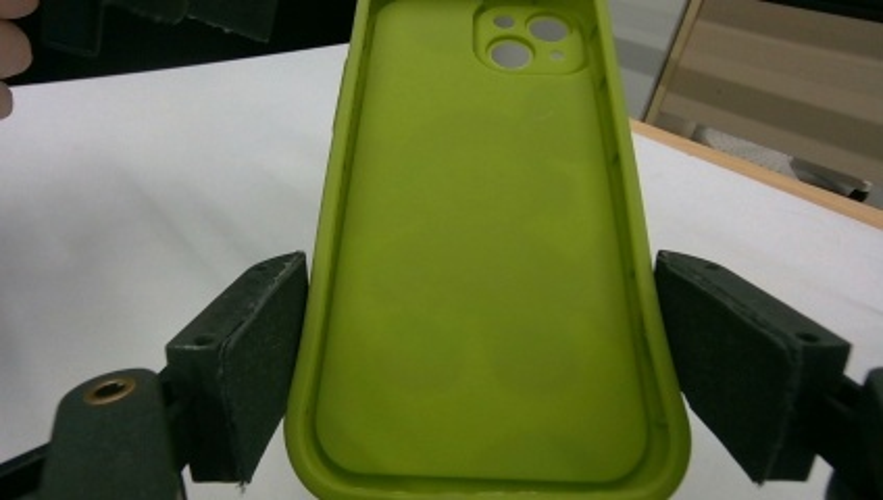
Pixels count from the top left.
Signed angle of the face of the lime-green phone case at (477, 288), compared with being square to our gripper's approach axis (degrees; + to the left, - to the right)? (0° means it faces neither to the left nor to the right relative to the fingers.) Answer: 1
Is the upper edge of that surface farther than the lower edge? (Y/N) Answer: Y
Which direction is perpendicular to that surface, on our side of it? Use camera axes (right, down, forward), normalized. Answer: (0.00, -0.40, -0.92)
